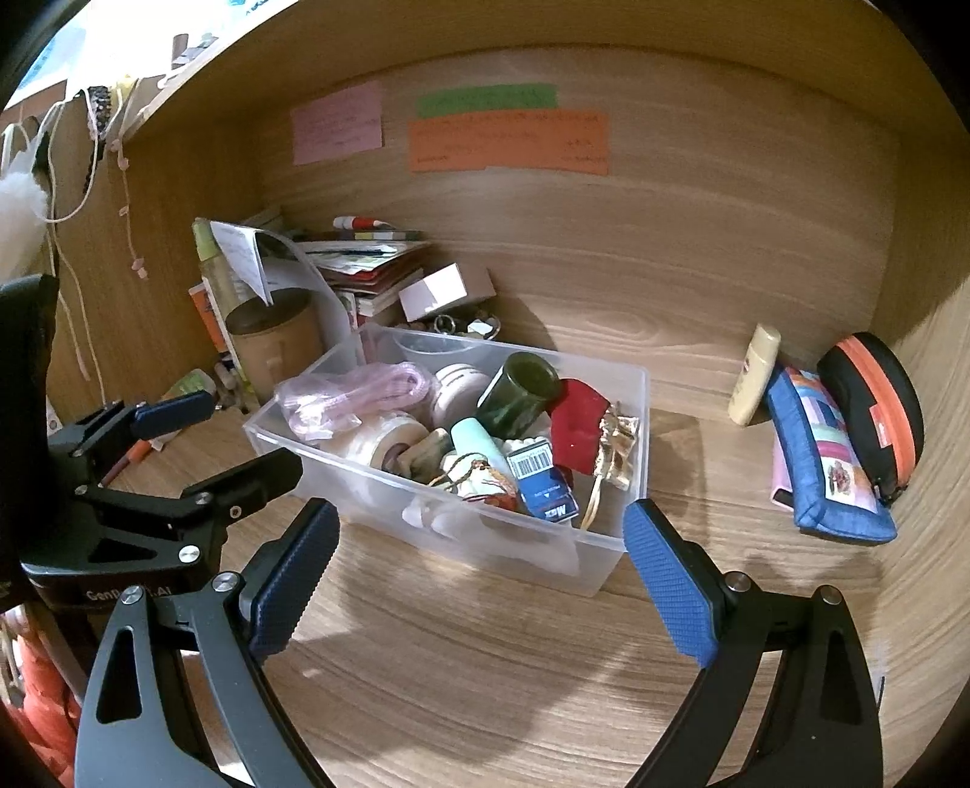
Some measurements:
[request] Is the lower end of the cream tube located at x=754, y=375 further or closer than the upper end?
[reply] further
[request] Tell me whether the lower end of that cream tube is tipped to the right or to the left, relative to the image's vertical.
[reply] left
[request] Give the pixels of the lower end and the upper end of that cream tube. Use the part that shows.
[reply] x=735, y=423 and x=769, y=326
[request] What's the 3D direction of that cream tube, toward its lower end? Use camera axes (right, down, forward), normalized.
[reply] [0.05, 0.81, 0.58]
